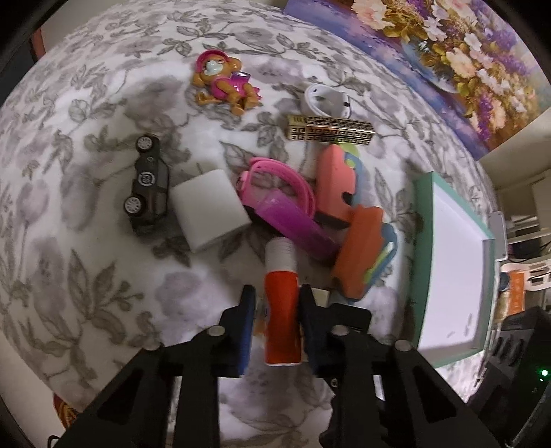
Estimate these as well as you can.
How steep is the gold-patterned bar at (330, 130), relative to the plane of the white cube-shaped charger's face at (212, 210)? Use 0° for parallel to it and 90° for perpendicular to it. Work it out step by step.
Ends: left (286, 129); right (374, 134)
Axis, right to left (right, down, forward): x=-1.00, y=0.04, z=-0.01
Other normal: x=0.26, y=-0.22, z=-0.94
Result: 15°
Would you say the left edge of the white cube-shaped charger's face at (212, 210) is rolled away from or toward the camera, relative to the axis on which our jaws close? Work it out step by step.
Normal (right, down, forward): x=0.26, y=-0.22, z=-0.94
Line between the fingertips: x=1.00, y=0.01, z=0.02
Result: toward the camera
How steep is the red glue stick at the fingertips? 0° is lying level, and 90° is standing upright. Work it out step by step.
Ends: lower (285, 365); upper (279, 237)
Axis, upper to lower (right, down, forward): x=0.04, y=0.85, z=-0.53
Up: x=0.27, y=-0.22, z=-0.94
Result: 19°
